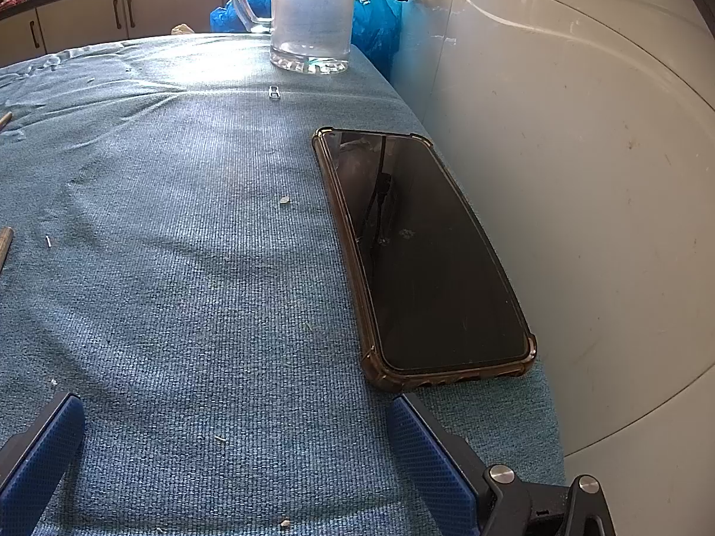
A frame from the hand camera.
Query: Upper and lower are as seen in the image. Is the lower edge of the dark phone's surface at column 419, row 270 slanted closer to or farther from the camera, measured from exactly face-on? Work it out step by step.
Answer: Normal (right, down, forward): x=0.18, y=-0.63, z=-0.75
Result: closer
